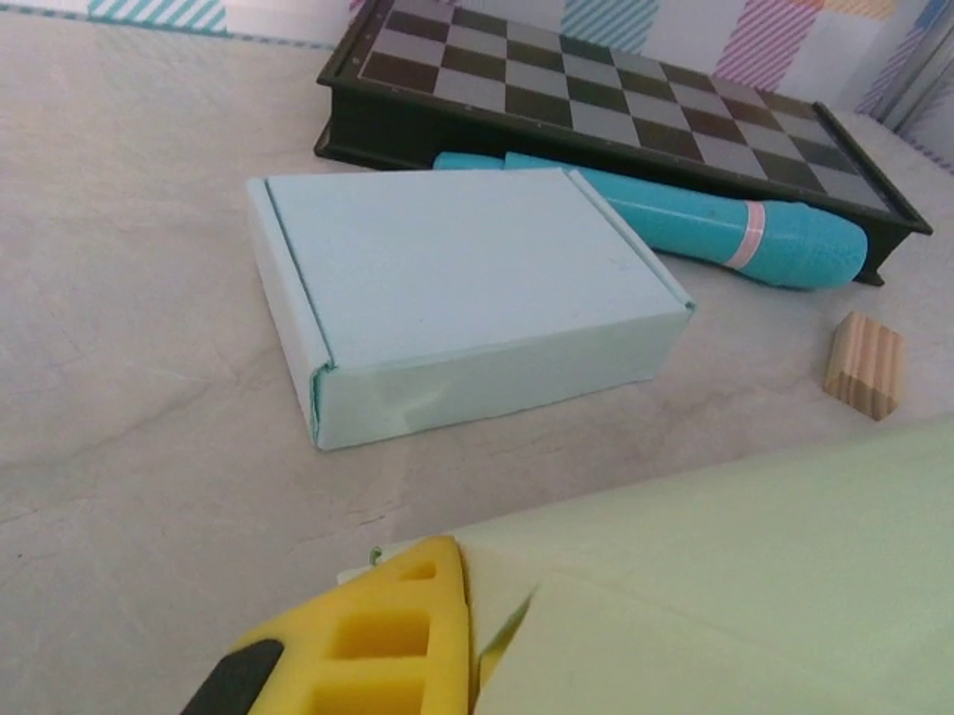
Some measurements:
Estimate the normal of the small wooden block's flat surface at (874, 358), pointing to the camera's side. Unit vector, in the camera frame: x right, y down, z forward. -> (0.21, -0.67, -0.71)
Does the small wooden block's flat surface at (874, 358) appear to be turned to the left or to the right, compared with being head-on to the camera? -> To the right
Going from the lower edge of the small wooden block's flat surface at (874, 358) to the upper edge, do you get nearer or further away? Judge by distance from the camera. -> Further away
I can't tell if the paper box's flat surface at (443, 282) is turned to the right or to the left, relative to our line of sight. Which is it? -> To the right
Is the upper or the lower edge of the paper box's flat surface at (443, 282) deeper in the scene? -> The upper edge
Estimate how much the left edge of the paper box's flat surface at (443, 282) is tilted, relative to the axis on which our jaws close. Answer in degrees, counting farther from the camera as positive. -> -13
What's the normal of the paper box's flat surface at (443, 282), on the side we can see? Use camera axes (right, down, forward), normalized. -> (0.23, -0.66, -0.71)
